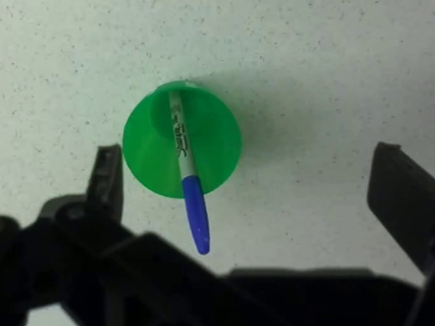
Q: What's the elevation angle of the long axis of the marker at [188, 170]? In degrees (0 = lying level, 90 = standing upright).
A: 53 degrees
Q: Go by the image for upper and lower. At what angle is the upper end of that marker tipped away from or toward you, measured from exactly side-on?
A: away from me by 32 degrees
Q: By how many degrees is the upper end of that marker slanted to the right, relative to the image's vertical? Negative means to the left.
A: -11
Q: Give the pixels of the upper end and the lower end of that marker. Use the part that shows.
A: [172, 91] and [204, 254]
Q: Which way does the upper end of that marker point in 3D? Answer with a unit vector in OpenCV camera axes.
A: (-0.20, -0.83, 0.52)
